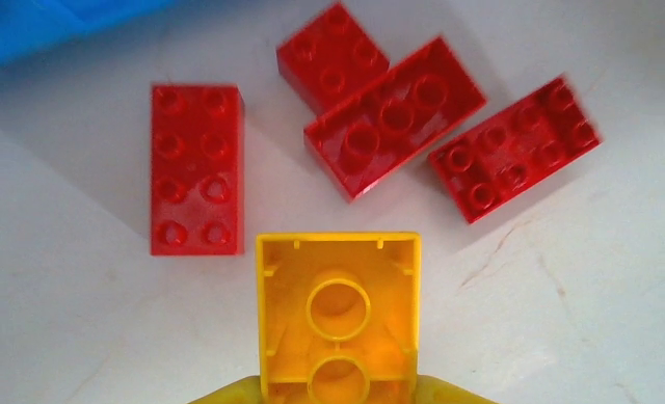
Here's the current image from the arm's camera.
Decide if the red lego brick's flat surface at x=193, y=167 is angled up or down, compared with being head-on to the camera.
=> up
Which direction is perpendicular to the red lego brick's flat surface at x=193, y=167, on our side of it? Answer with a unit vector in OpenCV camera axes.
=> x=0.10, y=-0.12, z=-0.99
